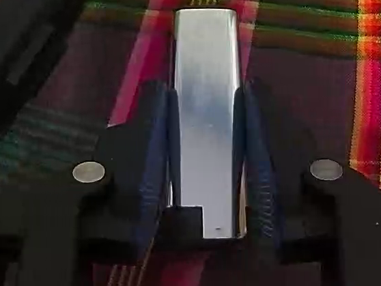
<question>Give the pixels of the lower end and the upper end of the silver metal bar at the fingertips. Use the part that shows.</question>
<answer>x=212, y=240 and x=204, y=8</answer>
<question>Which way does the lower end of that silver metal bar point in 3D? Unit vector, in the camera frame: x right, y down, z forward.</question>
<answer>[0.02, 0.97, -0.23]</answer>
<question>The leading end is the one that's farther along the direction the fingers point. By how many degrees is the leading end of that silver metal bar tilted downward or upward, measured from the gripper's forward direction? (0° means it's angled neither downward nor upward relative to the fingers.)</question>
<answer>upward by 41°</answer>
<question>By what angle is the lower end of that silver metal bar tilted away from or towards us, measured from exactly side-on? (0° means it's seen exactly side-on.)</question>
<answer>towards us by 17°</answer>
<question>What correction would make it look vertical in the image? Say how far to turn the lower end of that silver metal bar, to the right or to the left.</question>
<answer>turn it to the left by 2°</answer>
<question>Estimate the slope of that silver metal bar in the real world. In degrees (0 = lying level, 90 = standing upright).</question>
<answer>4°</answer>
